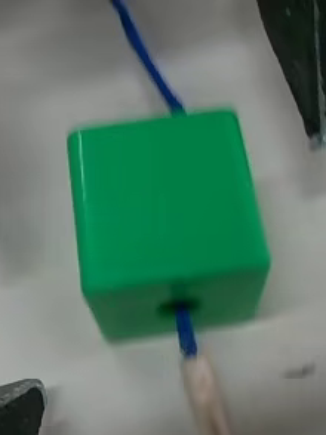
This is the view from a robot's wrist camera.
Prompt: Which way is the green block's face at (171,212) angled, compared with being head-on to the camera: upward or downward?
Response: Upward

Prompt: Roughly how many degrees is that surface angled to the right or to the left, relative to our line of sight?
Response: 0°

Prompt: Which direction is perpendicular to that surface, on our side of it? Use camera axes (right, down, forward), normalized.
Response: x=-0.01, y=-0.47, z=-0.88

